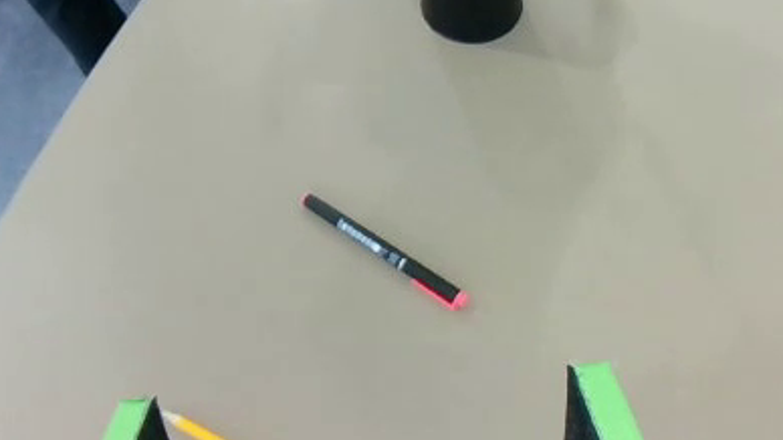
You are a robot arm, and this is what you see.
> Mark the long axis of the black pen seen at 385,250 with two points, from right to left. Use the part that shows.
464,305 and 305,196
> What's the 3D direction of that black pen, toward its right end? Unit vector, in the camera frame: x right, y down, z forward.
[0.80, 0.53, -0.29]
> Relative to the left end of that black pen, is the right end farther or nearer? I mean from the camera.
Nearer
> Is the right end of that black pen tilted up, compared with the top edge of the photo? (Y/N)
N
